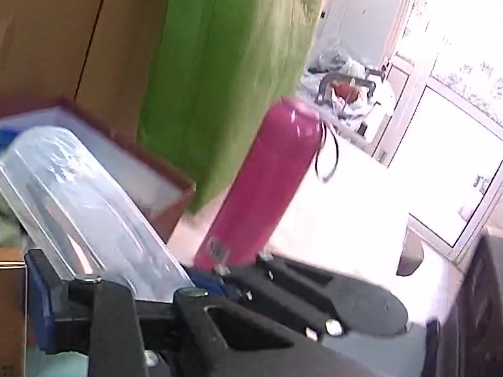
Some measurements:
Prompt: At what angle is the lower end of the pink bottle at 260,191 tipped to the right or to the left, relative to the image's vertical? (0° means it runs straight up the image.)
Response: 29 degrees to the left

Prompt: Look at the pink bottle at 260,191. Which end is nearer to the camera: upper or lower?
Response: the upper end

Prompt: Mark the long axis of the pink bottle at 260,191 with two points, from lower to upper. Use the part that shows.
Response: 209,276 and 304,102

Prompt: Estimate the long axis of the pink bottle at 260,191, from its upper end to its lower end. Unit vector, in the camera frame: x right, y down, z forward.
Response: x=-0.47, y=0.81, z=0.35

